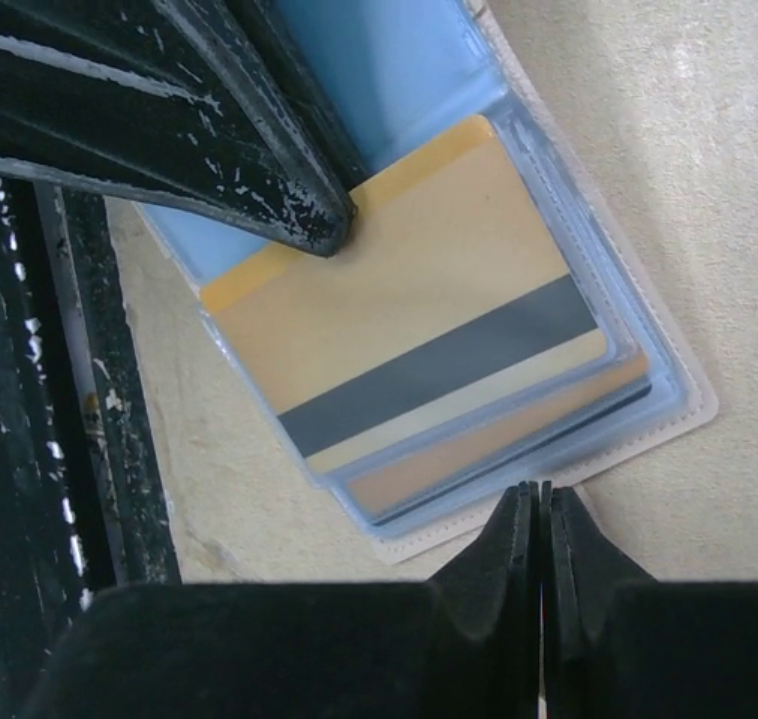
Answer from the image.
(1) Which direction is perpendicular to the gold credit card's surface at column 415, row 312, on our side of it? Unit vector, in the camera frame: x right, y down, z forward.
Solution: [-0.42, 0.34, -0.84]
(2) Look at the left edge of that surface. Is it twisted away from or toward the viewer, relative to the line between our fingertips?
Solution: away from the viewer
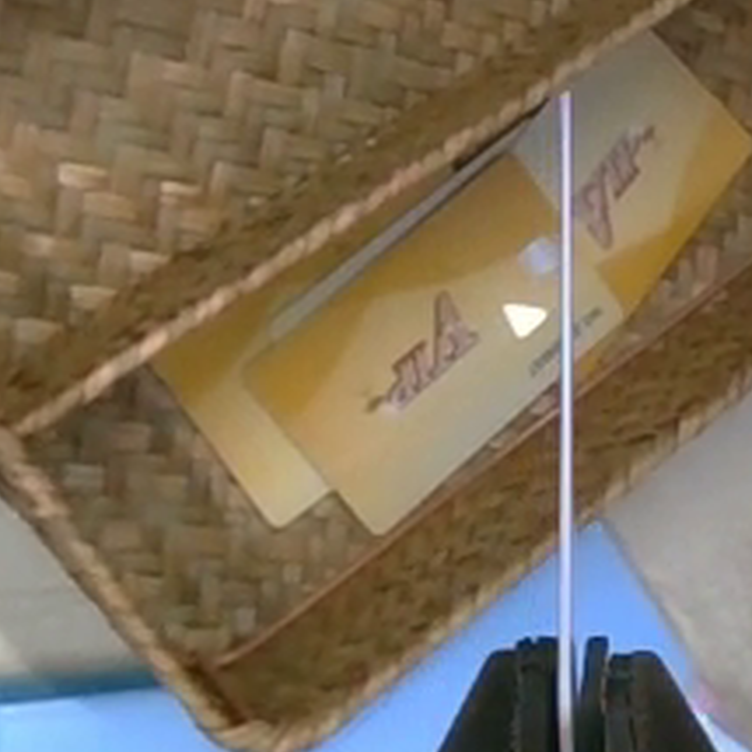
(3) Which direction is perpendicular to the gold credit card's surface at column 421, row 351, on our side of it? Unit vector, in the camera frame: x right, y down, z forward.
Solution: [0.30, 0.15, -0.94]
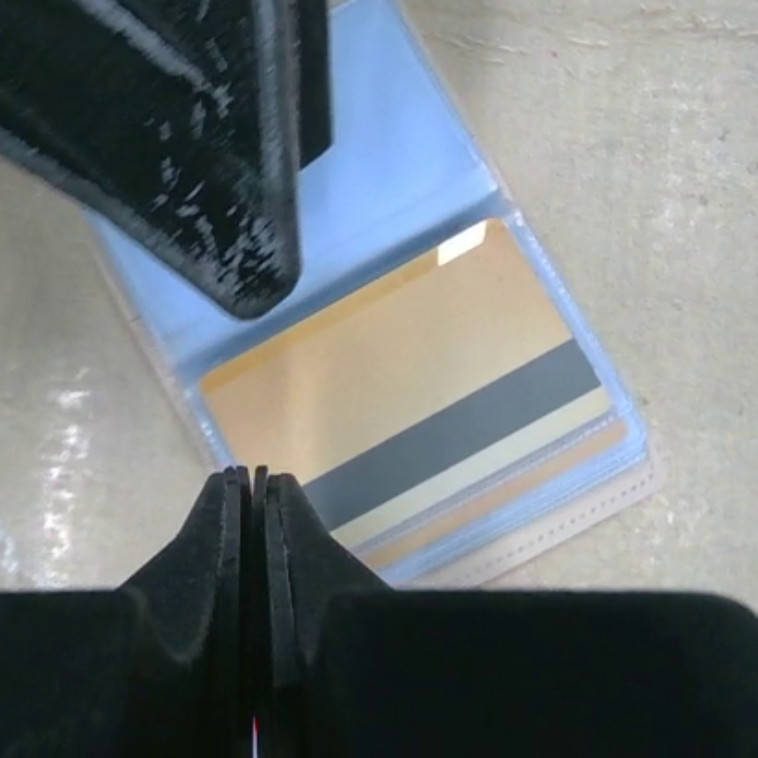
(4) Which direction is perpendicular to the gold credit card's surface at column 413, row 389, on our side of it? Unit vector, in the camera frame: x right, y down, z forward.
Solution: [0.01, -0.05, -1.00]
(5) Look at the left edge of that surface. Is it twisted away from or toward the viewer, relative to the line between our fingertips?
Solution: away from the viewer
